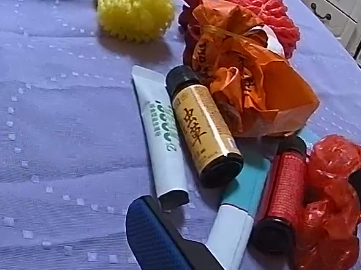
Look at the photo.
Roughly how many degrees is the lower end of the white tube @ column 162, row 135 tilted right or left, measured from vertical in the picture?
right by 12°
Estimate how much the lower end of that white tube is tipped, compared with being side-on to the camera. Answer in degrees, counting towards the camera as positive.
48
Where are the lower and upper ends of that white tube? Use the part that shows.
column 175, row 209 and column 144, row 63
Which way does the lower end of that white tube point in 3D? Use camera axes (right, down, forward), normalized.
(0.20, 0.67, -0.71)
